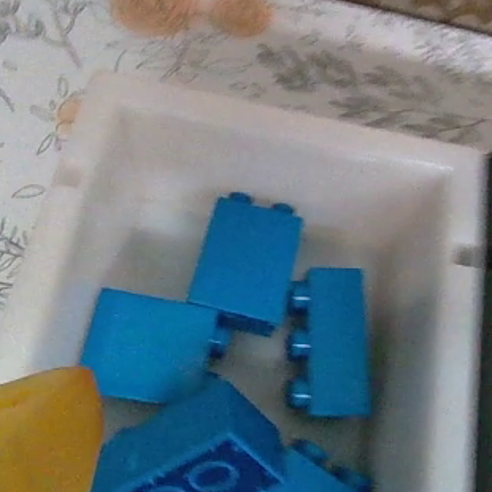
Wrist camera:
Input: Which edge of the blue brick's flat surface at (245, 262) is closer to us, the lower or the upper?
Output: Lower.
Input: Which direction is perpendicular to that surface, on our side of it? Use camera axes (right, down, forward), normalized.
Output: x=0.02, y=-0.27, z=-0.96
